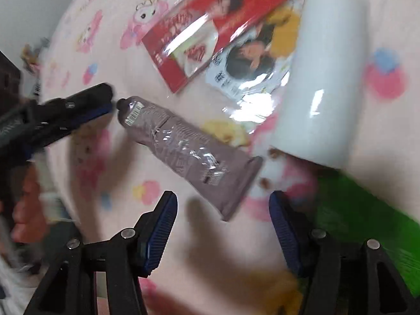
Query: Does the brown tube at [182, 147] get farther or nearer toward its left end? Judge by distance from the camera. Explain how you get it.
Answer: Ends: left [118, 101]; right [248, 192]
Axis, right to left (right, down, forward): (-0.79, -0.53, 0.30)
Result: Farther
